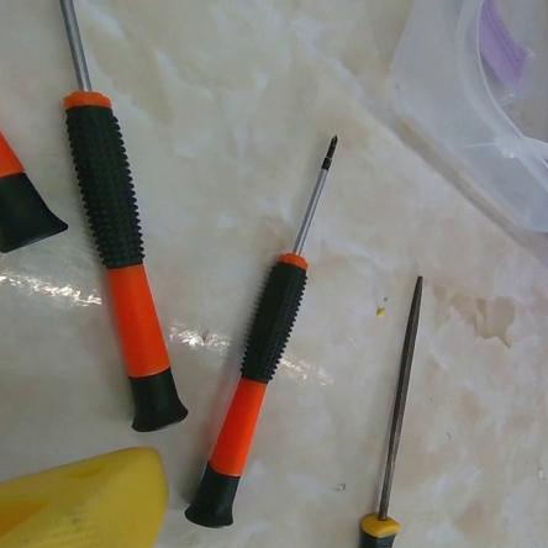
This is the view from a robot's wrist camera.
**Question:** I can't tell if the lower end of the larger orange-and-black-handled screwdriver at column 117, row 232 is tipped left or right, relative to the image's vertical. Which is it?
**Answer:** Right.

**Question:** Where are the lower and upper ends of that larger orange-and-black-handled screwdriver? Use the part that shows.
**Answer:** column 162, row 428 and column 65, row 0

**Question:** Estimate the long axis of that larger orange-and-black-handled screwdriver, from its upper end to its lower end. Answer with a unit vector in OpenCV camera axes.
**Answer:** [0.16, 0.98, 0.11]

